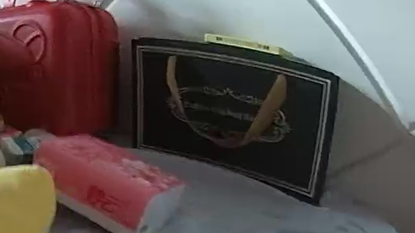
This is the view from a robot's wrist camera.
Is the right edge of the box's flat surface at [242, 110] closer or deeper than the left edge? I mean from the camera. closer
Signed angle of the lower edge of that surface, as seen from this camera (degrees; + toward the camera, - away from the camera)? -4
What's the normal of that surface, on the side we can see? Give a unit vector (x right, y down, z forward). x=-0.27, y=0.10, z=-0.96
